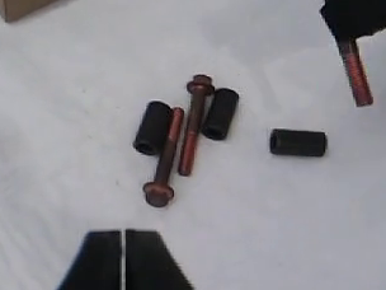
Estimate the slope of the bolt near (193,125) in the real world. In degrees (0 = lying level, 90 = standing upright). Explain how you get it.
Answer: Ends: upper (203,75); lower (184,176)
Axis, lower to upper (right, down, forward): (0.17, -0.87, 0.46)
Up: (0.19, -0.43, -0.88)
Result: 0 degrees.
